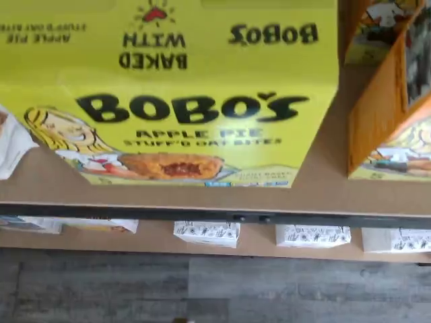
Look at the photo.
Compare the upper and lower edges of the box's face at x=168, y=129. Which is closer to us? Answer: Upper.
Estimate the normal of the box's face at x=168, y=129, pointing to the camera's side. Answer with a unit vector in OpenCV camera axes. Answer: [-0.02, 0.93, -0.36]
